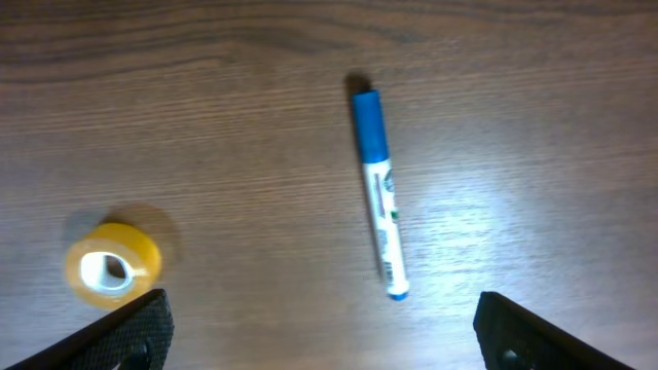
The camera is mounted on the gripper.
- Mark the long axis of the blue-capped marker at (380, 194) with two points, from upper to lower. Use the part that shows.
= (363, 92) and (398, 300)
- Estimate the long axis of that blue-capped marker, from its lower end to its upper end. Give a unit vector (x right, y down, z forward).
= (-0.20, -0.91, -0.37)
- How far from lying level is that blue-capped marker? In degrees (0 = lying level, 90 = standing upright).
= 1°.
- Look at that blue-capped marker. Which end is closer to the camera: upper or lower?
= Upper.
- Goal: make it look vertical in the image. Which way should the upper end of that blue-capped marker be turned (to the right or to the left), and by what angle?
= Turn it 9° right.
